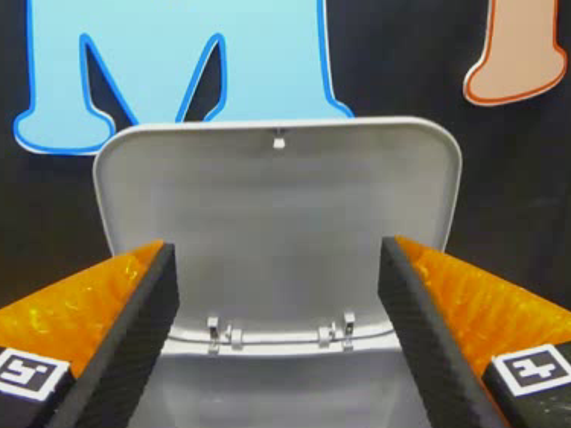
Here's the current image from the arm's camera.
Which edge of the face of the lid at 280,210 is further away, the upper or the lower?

The lower edge

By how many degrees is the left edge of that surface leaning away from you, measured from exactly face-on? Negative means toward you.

-4

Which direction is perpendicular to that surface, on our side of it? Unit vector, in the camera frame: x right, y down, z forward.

(0.06, 0.64, -0.77)

